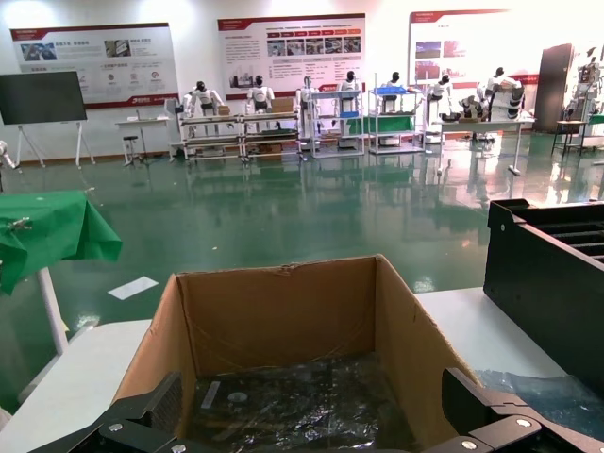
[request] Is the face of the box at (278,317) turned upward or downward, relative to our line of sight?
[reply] downward
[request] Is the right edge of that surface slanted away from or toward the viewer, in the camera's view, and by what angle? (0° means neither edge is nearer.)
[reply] 4 degrees away from the viewer
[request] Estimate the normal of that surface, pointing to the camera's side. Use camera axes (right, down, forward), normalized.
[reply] [0.11, 0.32, -0.94]
